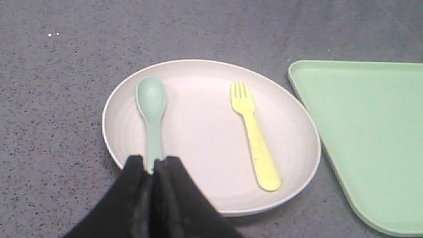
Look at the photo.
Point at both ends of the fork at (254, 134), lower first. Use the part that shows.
(273, 190) and (236, 81)
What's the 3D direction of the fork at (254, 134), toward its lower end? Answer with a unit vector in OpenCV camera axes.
(0.15, 0.67, -0.73)
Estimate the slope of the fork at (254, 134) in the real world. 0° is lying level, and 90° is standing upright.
0 deg
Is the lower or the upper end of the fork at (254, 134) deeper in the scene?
the upper end
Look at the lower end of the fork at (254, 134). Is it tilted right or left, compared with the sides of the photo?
right
